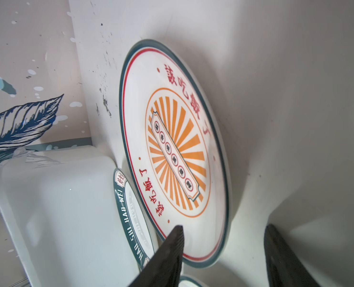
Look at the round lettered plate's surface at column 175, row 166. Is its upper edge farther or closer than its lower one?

closer

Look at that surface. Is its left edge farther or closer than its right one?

farther

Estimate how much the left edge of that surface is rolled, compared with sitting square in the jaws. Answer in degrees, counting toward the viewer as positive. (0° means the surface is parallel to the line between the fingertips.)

-43

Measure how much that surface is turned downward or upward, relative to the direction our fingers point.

10° up

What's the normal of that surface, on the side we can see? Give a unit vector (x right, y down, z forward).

(-0.85, 0.22, -0.48)

